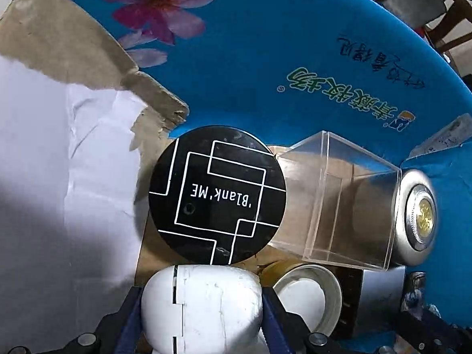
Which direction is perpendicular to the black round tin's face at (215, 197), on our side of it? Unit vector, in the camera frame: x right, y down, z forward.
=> x=0.30, y=-0.05, z=-0.95
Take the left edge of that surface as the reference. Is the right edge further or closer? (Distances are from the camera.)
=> further
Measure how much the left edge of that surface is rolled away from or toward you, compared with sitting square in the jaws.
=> toward by 8 degrees
